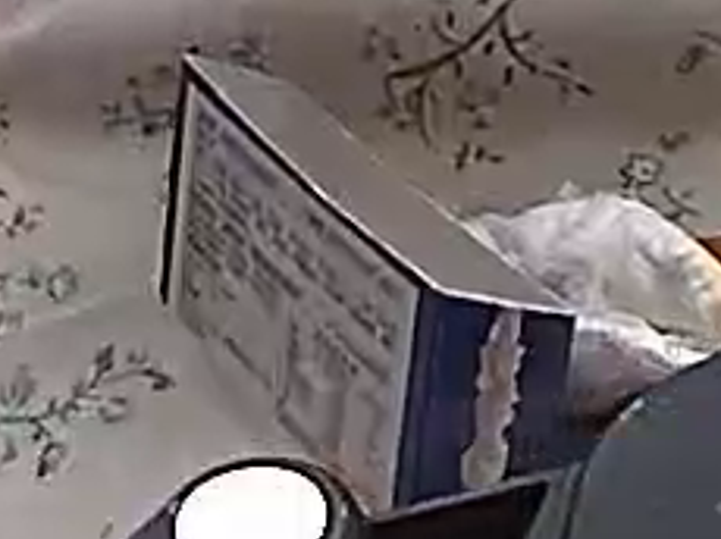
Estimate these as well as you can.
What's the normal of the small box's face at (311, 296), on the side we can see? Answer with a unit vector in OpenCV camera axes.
(-0.83, 0.13, -0.54)
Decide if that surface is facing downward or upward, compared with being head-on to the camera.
Downward
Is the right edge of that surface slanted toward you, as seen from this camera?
Yes
